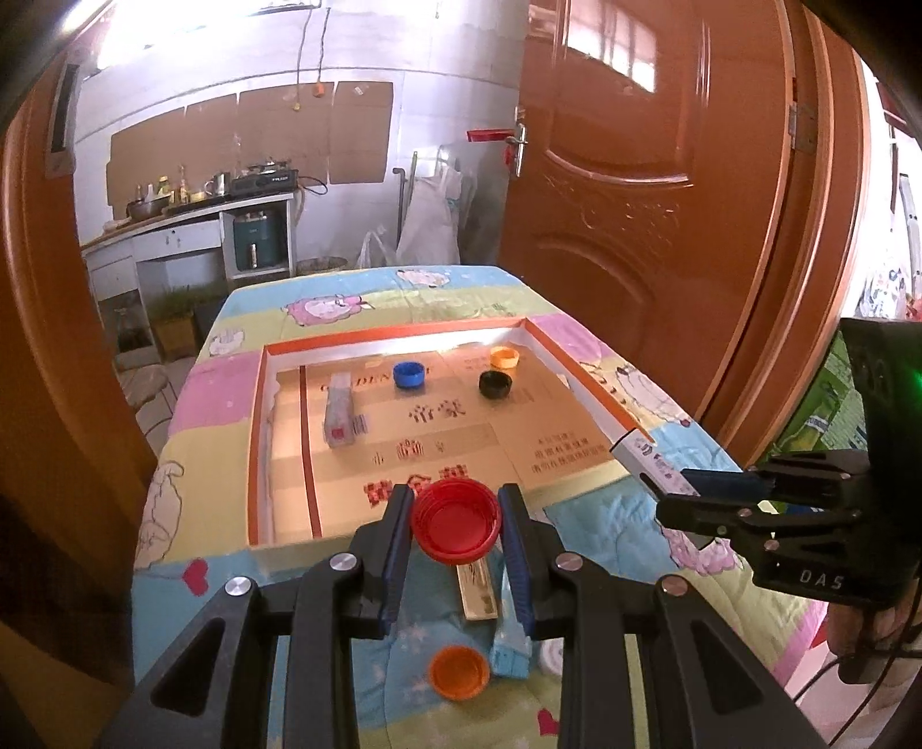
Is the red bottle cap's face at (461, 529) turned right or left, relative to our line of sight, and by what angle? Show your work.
Normal (right, down, forward): [0.11, -0.63, -0.77]
Result: right by 7 deg
